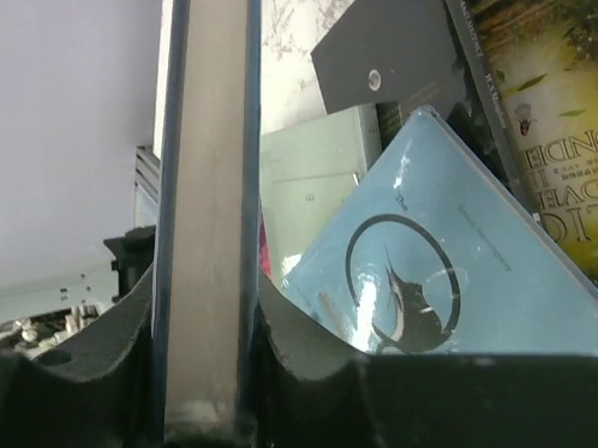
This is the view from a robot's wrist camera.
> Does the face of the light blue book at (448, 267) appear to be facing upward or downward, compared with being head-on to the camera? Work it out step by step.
Normal (right, down, forward): (-0.78, 0.18, -0.60)
Result: downward
